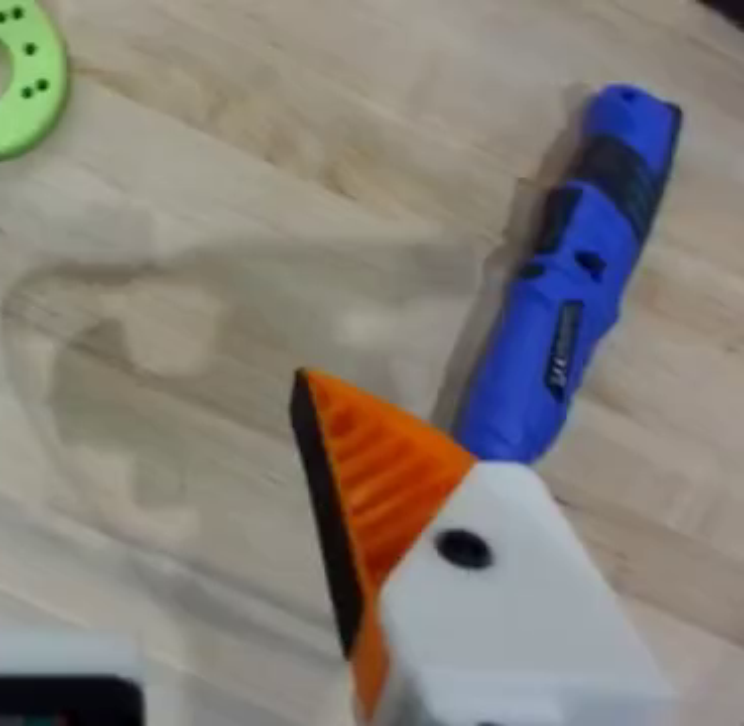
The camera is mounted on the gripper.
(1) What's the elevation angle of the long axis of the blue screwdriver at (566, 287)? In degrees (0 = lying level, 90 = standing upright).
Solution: 4 deg
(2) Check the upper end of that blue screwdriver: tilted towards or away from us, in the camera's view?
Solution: Away
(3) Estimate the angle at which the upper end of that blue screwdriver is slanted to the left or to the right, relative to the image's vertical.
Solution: 25 deg right
